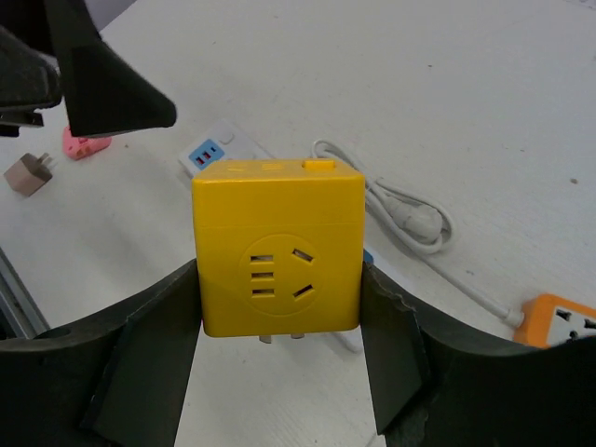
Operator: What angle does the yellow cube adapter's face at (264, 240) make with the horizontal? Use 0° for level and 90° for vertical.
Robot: 42 degrees
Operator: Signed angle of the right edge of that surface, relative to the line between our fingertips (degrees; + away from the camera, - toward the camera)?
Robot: 5
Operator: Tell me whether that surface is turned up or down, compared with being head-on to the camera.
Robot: down
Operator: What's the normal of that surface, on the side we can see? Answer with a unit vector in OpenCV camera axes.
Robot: x=0.09, y=0.26, z=-0.96
